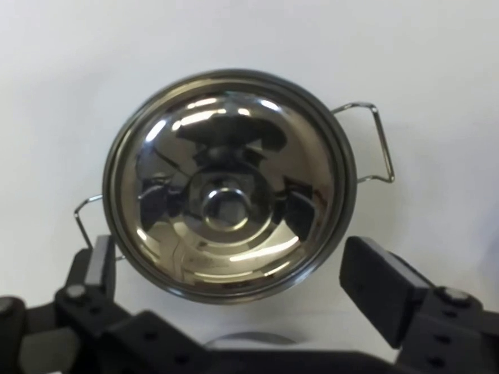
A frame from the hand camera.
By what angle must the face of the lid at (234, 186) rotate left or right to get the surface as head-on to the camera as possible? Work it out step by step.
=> Normal (right, down, forward): (0.12, 0.25, -0.96)
Result: turn it 5° left
